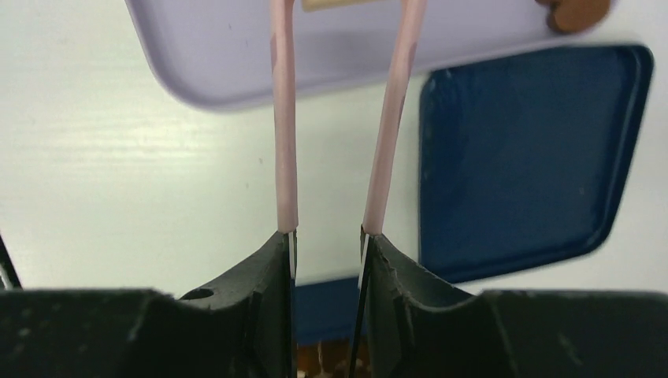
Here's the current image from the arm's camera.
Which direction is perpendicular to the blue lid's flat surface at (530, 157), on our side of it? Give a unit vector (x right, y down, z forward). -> (0.19, 0.37, -0.91)
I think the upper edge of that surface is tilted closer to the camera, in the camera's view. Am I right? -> yes
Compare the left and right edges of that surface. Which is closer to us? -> the left edge
